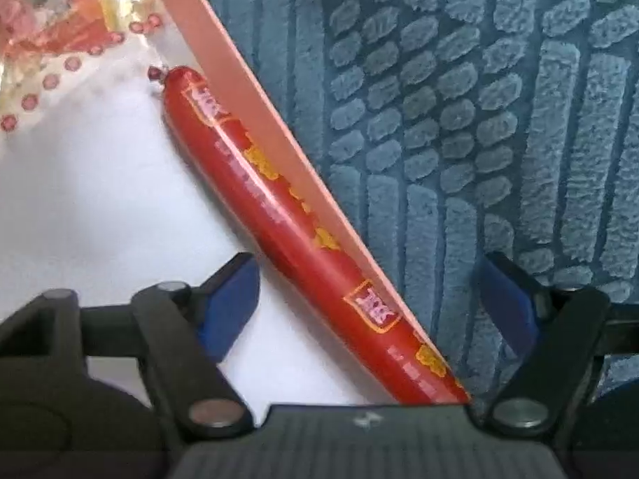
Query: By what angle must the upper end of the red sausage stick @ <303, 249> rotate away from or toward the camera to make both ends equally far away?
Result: turn it away from the camera by 1°
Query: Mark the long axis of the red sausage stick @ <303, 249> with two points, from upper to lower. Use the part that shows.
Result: <164, 75> and <454, 413>
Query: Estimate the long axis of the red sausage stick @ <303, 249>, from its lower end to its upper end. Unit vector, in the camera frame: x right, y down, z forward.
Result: [-0.65, -0.76, -0.01]
